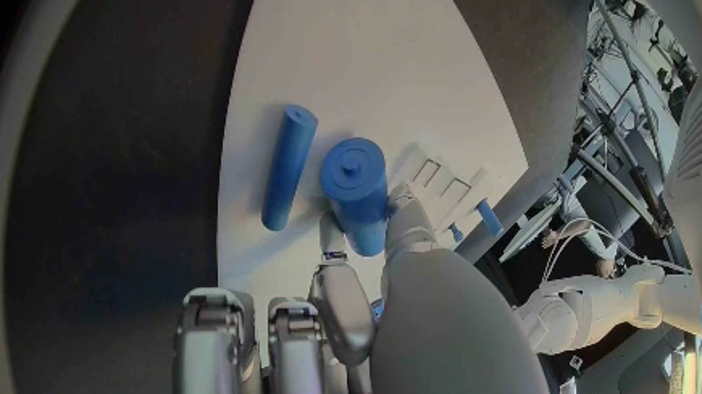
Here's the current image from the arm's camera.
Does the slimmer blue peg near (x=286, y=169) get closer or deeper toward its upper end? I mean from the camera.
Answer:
closer
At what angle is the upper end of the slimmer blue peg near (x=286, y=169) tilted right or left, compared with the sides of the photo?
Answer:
17° right
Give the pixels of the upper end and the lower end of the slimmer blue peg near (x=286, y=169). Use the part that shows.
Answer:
(x=306, y=110) and (x=270, y=230)
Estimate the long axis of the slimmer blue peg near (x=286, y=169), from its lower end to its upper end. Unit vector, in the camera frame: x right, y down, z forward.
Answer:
(0.46, -0.72, -0.52)
